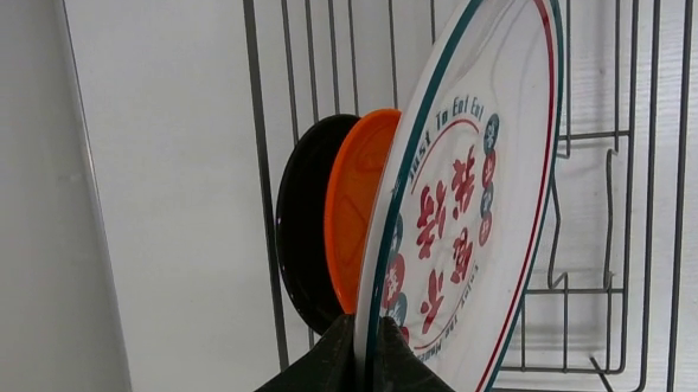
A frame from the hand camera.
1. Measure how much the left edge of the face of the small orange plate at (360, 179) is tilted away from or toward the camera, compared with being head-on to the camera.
toward by 51°
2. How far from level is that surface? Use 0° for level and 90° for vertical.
68°
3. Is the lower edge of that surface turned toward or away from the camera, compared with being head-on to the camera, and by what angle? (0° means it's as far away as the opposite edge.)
toward by 3°
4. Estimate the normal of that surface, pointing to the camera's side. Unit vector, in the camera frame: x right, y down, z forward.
x=0.76, y=-0.01, z=-0.65
